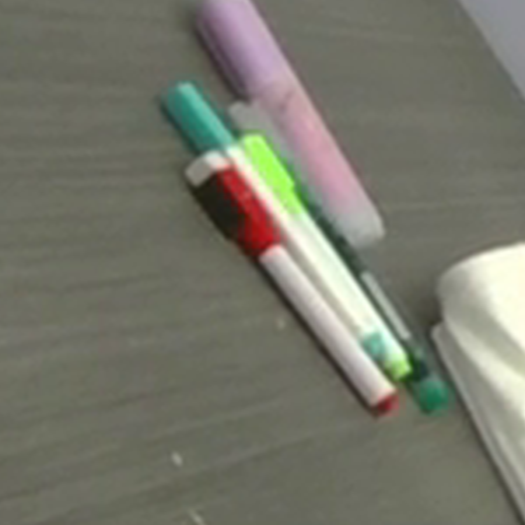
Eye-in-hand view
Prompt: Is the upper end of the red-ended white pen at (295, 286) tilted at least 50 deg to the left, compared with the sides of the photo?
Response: No.

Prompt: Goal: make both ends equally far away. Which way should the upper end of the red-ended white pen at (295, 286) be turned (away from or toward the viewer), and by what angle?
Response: Turn it 7 deg toward the viewer.

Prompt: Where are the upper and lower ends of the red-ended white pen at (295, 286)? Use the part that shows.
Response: (197, 157) and (389, 411)

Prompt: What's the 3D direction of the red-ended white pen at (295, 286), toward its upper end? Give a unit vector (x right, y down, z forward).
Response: x=-0.57, y=-0.81, z=0.14

